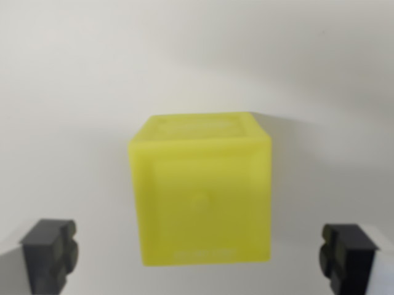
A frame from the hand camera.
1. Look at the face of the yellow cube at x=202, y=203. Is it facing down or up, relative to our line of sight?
down
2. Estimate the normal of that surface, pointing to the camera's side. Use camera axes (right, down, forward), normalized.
(-0.01, 0.26, -0.97)
